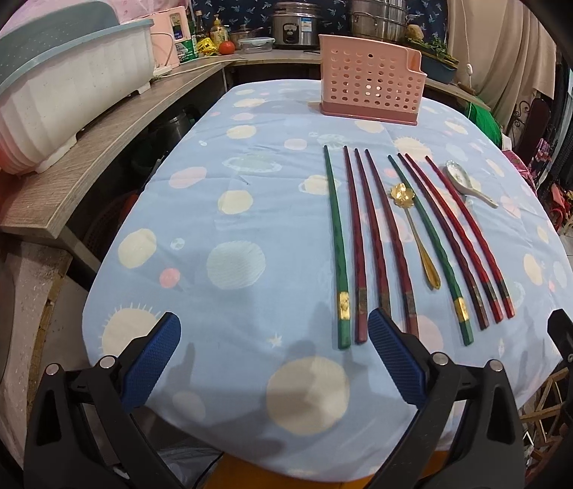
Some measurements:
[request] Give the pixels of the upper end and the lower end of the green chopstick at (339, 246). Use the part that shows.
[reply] (324, 145) and (344, 349)
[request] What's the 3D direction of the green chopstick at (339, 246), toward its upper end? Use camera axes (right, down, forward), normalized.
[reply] [0.05, -0.80, 0.59]
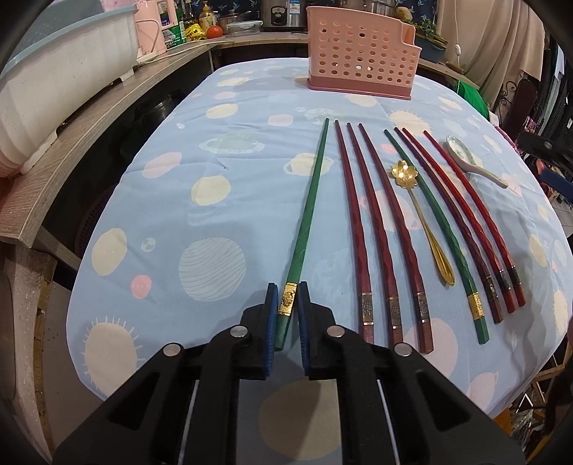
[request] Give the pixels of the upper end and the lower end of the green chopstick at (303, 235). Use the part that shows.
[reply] (327, 118) and (275, 350)
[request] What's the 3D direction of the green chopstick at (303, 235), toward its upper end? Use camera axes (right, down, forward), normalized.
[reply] [0.22, -0.83, 0.52]
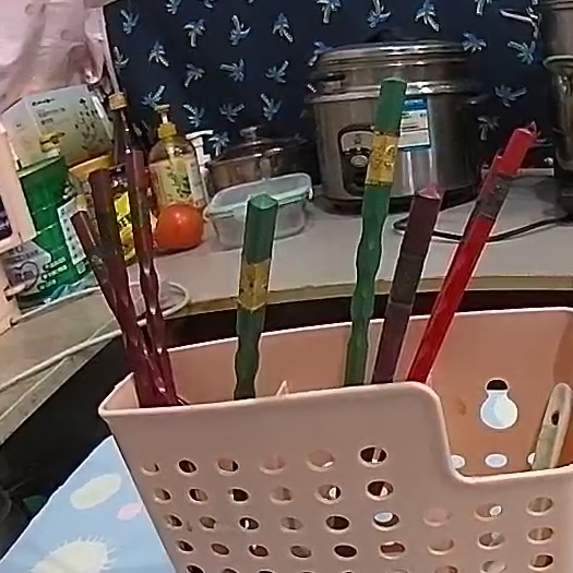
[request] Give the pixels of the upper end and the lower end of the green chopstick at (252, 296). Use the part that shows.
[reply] (264, 194) and (243, 399)
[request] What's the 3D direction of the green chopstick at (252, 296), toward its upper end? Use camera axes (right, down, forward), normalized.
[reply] [0.09, -0.78, -0.62]
